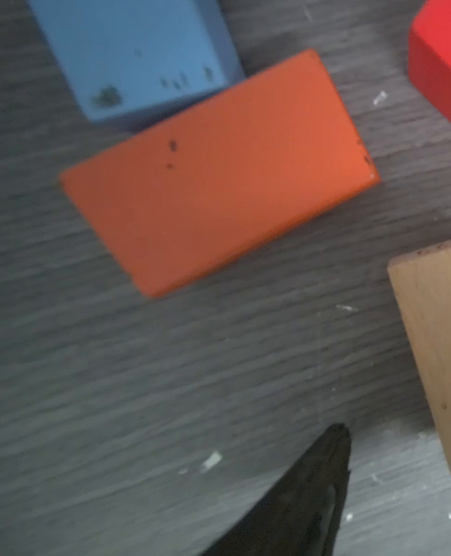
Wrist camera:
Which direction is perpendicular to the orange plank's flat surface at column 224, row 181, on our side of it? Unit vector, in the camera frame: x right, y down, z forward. [-0.45, 0.24, -0.86]
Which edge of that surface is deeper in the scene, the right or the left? left
